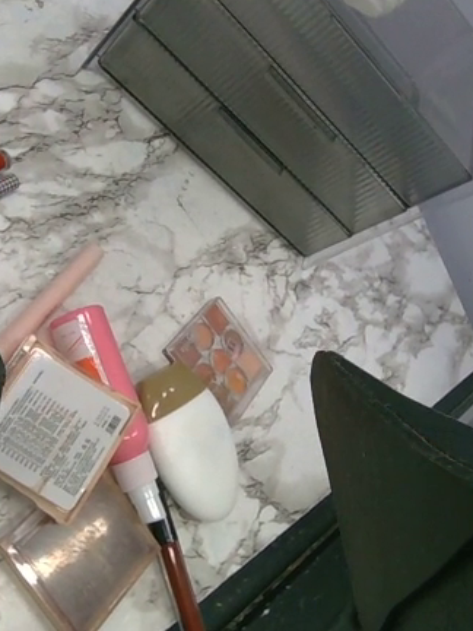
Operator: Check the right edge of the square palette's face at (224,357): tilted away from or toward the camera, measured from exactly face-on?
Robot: away
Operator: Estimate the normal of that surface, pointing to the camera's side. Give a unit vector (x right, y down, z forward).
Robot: (0.64, -0.39, -0.66)
